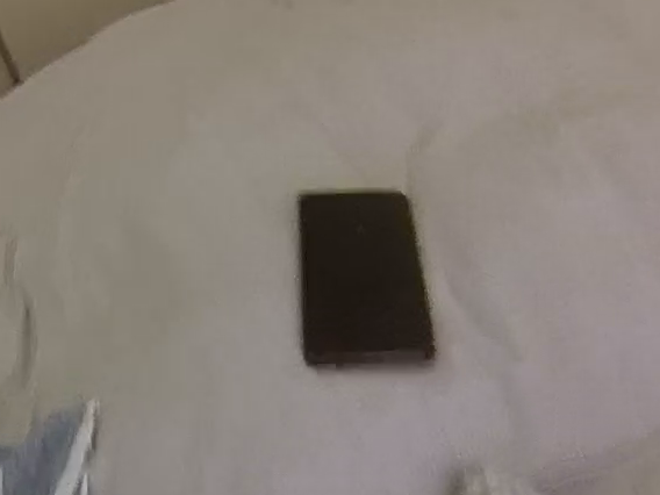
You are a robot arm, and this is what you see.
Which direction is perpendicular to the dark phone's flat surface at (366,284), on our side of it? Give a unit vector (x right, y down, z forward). x=-0.09, y=-0.77, z=-0.63
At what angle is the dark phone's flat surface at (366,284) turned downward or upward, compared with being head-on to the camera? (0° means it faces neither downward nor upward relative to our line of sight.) up by 48 degrees
